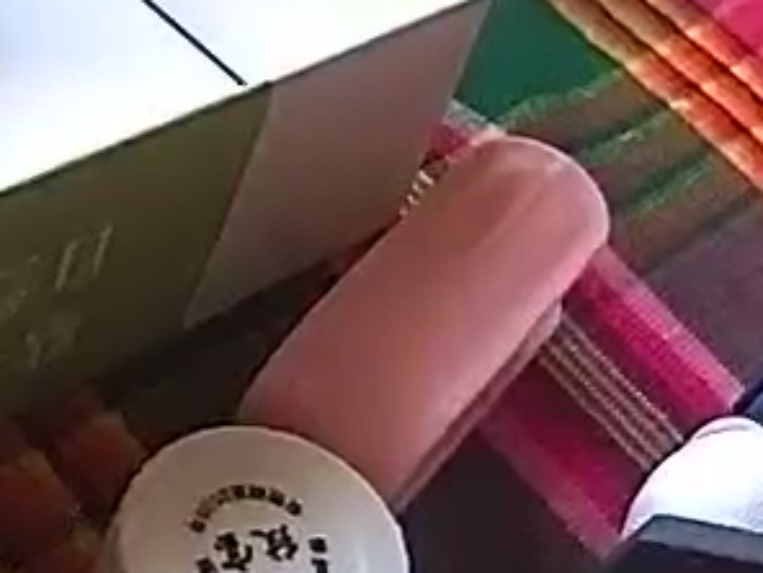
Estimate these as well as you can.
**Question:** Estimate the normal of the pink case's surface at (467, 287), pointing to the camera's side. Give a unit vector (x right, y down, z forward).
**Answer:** x=0.28, y=-0.61, z=-0.74

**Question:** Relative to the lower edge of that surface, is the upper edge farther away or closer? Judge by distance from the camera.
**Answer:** Farther away.

